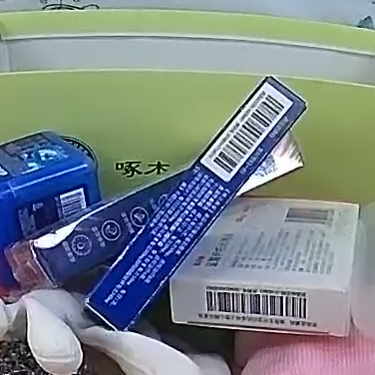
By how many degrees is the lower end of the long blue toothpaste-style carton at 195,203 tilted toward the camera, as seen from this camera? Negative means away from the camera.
15
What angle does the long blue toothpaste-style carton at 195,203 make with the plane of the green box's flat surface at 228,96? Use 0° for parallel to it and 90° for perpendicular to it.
30 degrees
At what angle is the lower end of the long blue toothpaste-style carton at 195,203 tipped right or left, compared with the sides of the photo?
39 degrees left
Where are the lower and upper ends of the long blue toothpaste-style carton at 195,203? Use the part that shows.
103,321 and 289,87
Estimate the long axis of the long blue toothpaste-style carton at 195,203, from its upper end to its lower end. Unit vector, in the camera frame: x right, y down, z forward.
[-0.60, 0.76, -0.25]
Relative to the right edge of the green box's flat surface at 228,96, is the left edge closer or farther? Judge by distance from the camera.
Closer
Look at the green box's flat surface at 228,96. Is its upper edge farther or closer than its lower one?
Closer
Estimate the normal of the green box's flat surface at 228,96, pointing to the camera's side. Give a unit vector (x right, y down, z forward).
[0.11, 0.45, -0.89]
